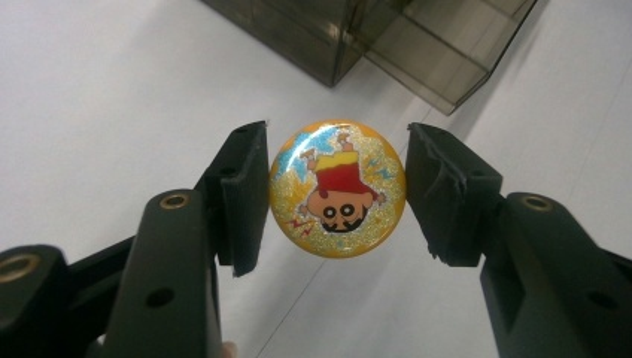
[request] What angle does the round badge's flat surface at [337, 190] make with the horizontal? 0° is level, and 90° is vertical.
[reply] 18 degrees
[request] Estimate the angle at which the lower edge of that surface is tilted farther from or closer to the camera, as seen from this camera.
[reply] 0 degrees
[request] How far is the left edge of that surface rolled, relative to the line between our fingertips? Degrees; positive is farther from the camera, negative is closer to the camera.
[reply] -1
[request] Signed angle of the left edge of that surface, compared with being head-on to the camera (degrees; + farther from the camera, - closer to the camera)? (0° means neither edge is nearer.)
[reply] -5
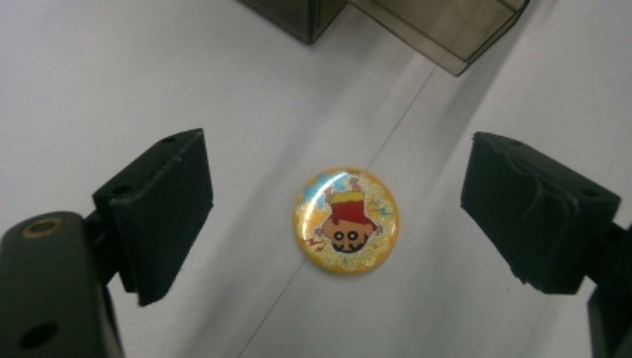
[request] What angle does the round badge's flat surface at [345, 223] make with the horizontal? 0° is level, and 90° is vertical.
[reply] 1 degree
